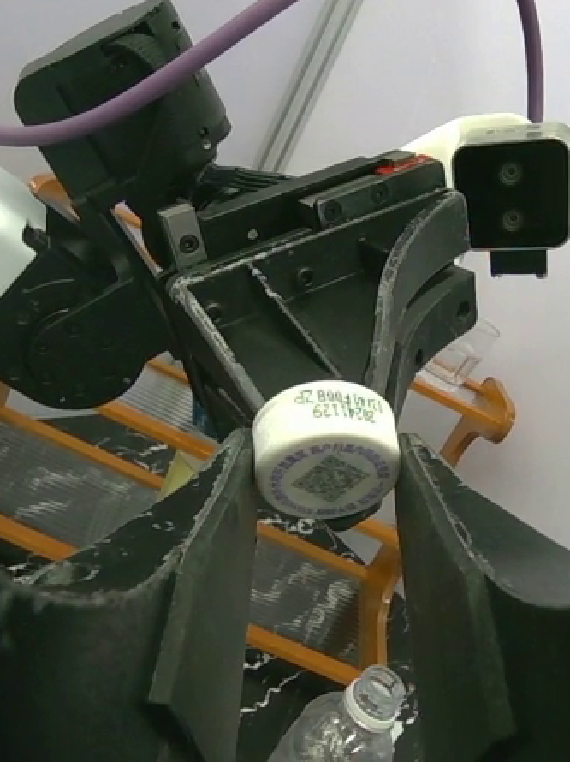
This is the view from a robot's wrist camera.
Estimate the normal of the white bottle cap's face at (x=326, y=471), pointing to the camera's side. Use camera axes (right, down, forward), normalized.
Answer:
(0.02, 0.73, -0.69)
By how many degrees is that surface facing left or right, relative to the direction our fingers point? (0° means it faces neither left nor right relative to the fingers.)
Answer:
right by 4 deg
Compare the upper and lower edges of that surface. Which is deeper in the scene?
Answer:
the lower edge
